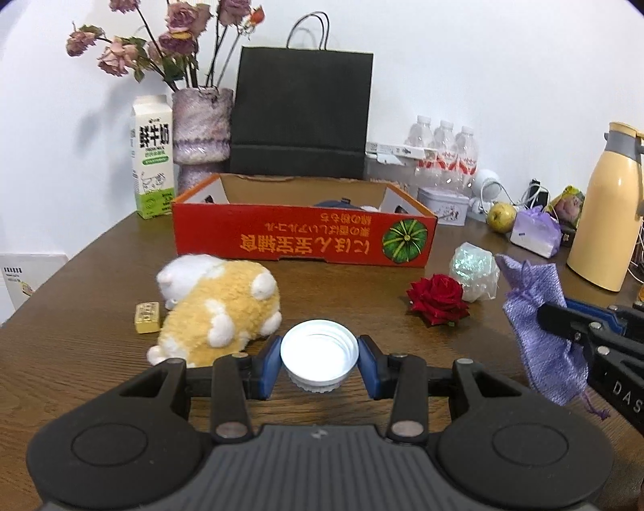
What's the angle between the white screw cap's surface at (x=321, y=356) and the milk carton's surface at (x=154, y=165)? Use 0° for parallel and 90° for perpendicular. 76 degrees
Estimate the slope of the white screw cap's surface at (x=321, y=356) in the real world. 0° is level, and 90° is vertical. 19 degrees
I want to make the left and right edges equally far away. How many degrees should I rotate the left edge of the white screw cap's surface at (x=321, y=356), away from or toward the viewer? turn it away from the viewer by 5 degrees
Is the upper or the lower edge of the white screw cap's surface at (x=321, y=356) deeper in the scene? the upper edge
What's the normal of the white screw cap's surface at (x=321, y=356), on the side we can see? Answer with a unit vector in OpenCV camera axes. x=0.07, y=-0.73, z=-0.68
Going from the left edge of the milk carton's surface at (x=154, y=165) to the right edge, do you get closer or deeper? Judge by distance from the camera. deeper
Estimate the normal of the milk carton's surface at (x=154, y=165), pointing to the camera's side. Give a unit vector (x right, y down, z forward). x=0.69, y=0.33, z=-0.65
